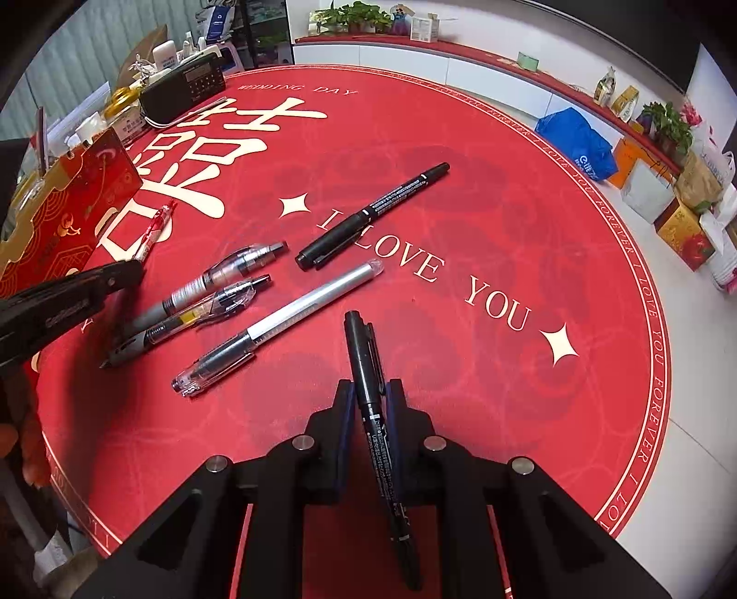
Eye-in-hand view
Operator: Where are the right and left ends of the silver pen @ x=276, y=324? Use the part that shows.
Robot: x=381, y=261 and x=175, y=392
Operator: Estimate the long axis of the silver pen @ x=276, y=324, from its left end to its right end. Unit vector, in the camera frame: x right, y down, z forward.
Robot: x=0.81, y=-0.51, z=0.28
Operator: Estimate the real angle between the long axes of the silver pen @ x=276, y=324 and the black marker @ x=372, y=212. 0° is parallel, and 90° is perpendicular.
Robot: 10 deg
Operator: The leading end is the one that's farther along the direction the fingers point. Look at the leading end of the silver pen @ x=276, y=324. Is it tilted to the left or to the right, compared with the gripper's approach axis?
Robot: to the right
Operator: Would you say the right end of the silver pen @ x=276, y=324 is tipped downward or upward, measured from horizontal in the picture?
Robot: upward
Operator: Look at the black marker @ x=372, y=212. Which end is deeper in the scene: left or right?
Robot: the right end
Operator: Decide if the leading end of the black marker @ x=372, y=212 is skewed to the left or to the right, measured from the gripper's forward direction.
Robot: to the right
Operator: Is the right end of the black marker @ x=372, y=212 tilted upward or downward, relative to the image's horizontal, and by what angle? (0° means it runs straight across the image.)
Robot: upward by 35 deg
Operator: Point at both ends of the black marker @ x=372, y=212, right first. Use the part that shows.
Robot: x=448, y=163 and x=299, y=267
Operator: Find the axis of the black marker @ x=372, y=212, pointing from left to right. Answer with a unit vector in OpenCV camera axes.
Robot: x=0.71, y=-0.63, z=0.33
